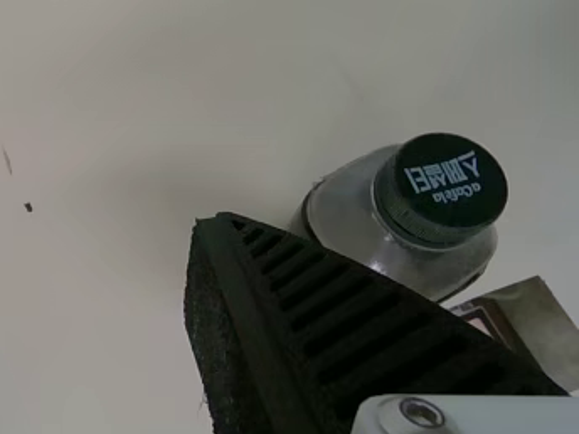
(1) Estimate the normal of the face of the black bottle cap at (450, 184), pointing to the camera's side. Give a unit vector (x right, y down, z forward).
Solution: [0.24, -0.35, -0.91]
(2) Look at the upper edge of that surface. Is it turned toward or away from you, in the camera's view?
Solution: away from me
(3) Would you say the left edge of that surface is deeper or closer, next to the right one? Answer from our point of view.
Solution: closer
